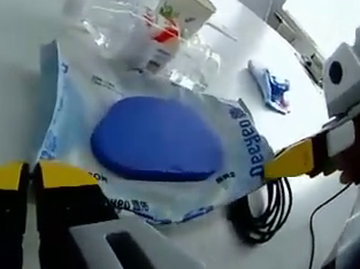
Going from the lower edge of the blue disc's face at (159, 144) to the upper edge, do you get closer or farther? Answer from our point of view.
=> Farther.
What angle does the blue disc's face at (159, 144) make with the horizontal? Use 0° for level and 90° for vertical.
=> 6°.
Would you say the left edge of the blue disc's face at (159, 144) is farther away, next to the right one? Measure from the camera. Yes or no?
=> No.
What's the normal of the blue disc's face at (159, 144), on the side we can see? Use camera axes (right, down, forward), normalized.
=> [0.56, -0.52, -0.65]
